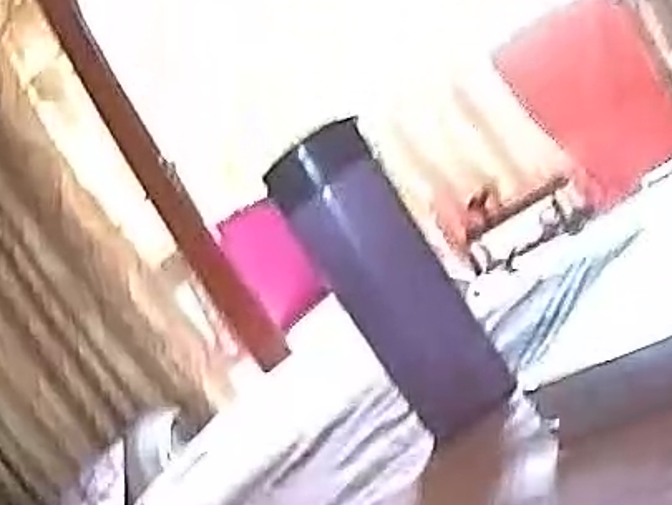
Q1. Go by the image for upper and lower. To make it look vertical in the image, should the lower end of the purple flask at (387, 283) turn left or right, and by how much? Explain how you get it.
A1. Ends: lower (486, 422); upper (295, 143)
Result: turn it 34° left

